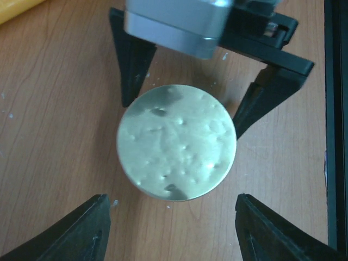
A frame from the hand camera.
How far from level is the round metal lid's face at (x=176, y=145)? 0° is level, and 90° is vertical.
1 degree
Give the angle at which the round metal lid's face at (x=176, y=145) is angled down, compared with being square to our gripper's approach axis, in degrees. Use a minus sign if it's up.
-39
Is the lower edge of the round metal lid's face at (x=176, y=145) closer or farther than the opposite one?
closer
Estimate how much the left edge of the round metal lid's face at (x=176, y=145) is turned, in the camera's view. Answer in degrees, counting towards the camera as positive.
4
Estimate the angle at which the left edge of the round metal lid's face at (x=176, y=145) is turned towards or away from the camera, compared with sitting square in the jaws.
3 degrees towards
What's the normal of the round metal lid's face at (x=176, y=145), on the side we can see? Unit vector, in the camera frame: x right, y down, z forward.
(0.05, -0.25, -0.97)
